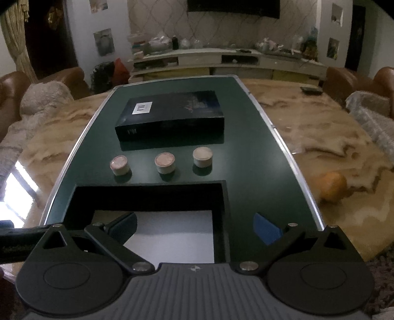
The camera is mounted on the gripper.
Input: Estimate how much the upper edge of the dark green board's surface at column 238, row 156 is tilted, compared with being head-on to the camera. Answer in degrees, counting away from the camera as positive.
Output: 47
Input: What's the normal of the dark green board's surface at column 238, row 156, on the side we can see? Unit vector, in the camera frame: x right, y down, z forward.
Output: (-0.04, -0.71, -0.70)
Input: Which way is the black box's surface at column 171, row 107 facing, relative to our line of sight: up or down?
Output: Up
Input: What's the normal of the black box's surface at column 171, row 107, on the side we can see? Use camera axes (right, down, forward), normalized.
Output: (-0.04, -0.70, -0.71)
